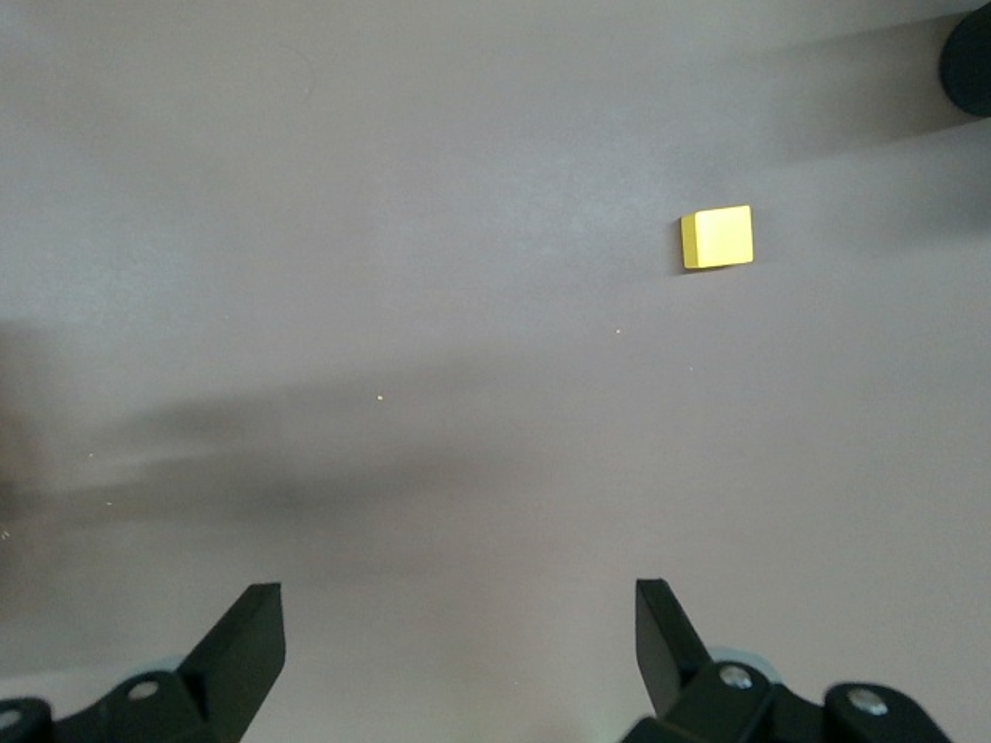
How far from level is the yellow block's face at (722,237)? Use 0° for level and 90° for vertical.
1 degree
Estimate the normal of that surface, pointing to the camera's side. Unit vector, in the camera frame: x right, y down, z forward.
(-0.05, 0.16, -0.99)
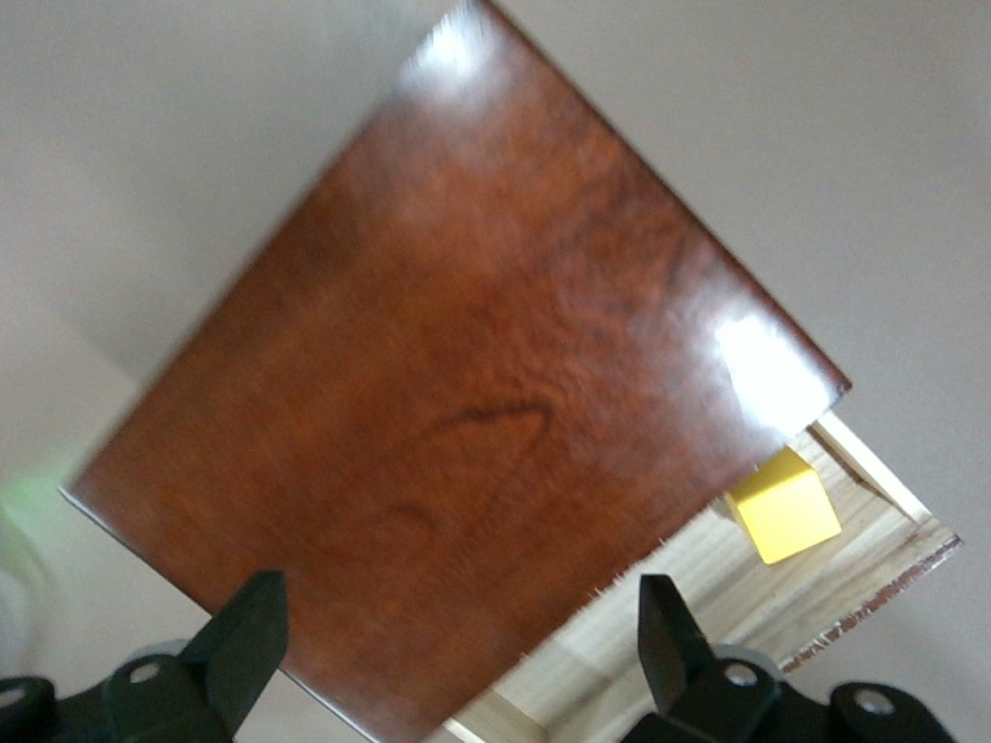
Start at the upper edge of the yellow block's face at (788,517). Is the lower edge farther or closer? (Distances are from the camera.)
farther
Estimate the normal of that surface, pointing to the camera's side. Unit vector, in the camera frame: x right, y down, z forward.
(-0.10, 0.26, -0.96)
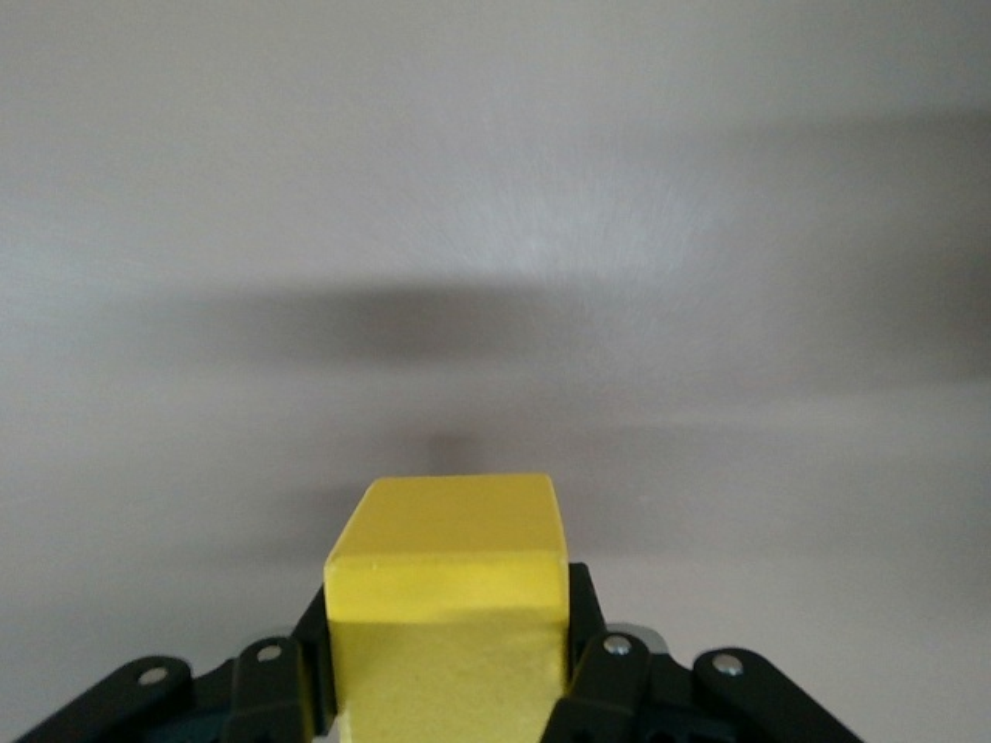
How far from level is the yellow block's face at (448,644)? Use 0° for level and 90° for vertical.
4 degrees
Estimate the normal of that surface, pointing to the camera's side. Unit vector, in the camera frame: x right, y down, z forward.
(0.02, 0.07, -1.00)
